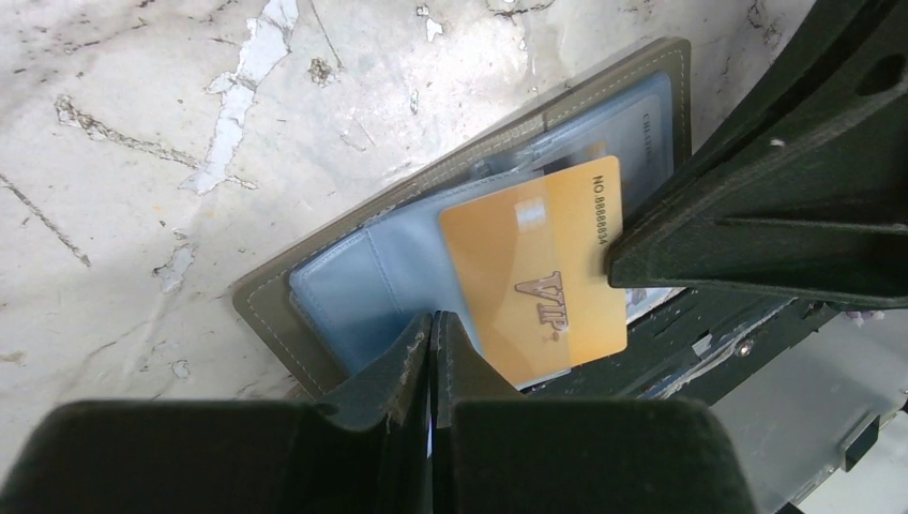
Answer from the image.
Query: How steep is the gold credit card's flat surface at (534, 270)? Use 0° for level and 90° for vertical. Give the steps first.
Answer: Normal (right, down, forward): x=0.08, y=0.53, z=-0.85
Up: x=0.48, y=0.42, z=-0.77
Result: 24 degrees
